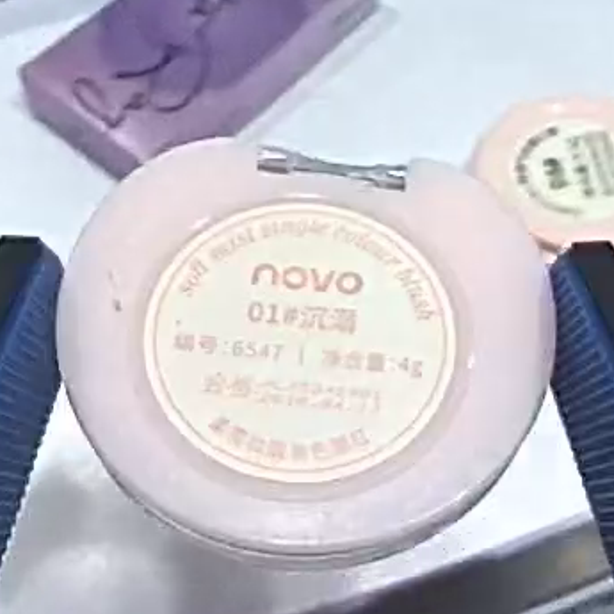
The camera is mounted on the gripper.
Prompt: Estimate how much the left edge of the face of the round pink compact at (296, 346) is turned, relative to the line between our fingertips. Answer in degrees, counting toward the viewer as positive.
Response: -1

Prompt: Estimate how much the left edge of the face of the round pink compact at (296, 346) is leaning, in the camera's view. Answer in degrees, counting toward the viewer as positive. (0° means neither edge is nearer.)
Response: -1

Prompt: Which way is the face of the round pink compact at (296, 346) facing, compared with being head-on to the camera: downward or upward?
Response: Up

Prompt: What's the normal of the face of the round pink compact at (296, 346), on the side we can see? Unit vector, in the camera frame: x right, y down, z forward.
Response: (-0.01, -0.37, -0.93)

